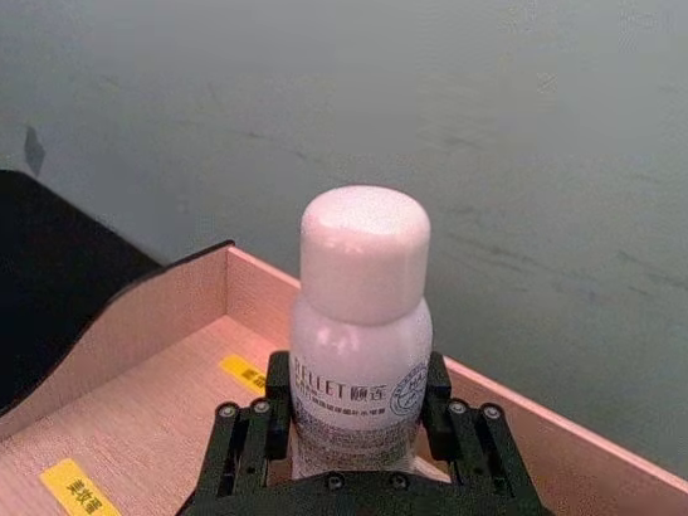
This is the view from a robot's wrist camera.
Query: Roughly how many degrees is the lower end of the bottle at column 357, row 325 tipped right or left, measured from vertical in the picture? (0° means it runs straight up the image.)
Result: 1 degree left.
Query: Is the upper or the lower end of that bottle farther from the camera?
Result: The lower end.
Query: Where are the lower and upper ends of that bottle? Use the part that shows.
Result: column 354, row 481 and column 361, row 186
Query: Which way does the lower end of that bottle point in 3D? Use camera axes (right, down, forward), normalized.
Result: x=-0.01, y=0.91, z=0.41
